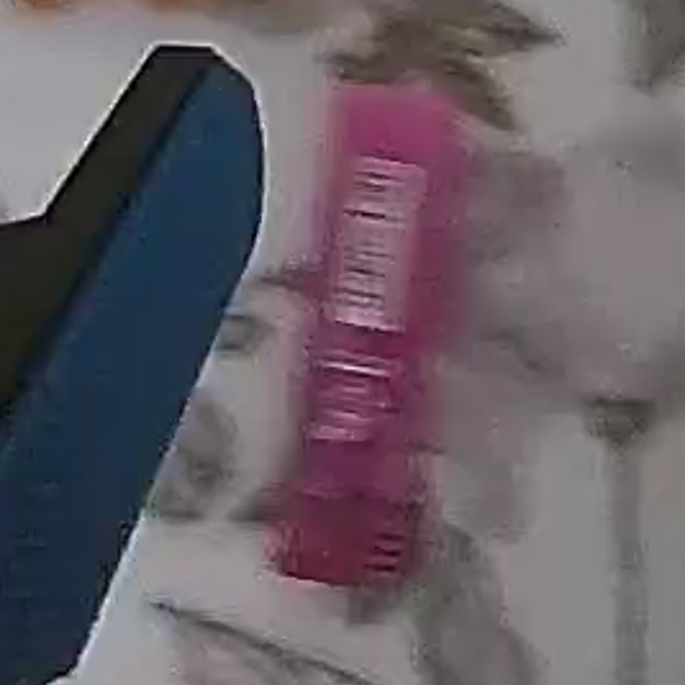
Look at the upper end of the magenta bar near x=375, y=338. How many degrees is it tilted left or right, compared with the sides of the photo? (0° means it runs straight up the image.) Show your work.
Ends: upper x=406, y=83; lower x=350, y=591
Result: Right by 6°.
